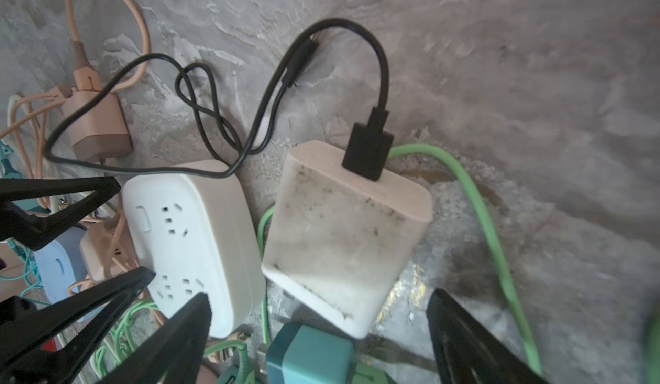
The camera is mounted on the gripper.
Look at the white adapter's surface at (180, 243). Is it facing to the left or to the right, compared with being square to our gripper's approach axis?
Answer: Left
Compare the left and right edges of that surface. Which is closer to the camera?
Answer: Right
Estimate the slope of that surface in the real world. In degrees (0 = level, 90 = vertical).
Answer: 0°
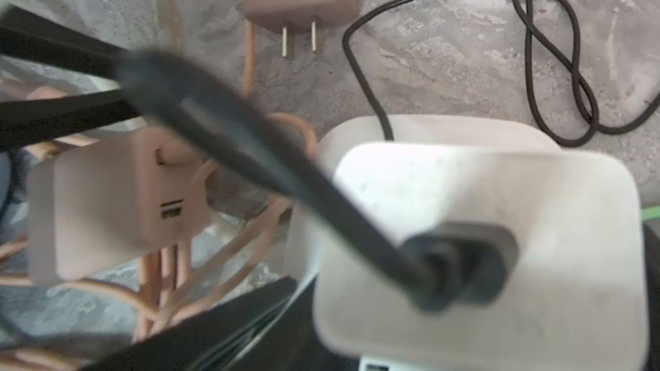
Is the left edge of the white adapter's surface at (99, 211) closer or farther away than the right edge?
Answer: Farther away
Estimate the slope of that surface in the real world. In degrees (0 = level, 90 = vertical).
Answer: 4°
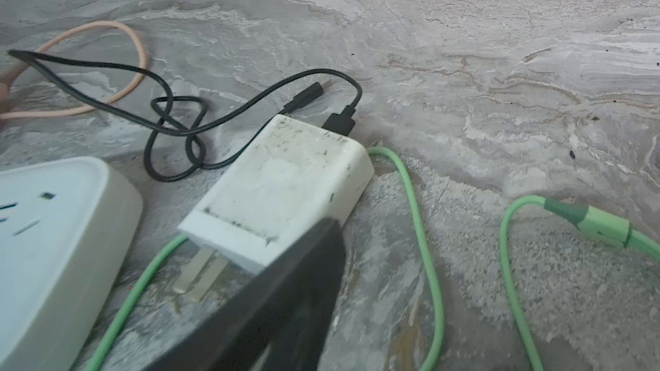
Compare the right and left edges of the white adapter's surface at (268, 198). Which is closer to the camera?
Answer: Right
